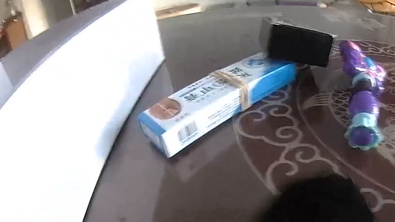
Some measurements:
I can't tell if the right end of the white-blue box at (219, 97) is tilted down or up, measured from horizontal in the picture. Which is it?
Up.

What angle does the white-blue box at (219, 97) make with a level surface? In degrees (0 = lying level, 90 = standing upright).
1°.

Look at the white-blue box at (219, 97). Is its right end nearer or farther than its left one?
Farther.

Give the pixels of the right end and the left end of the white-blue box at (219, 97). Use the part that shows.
(293, 60) and (149, 141)

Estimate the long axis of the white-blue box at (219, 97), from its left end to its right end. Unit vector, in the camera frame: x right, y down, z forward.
x=0.79, y=-0.47, z=0.39

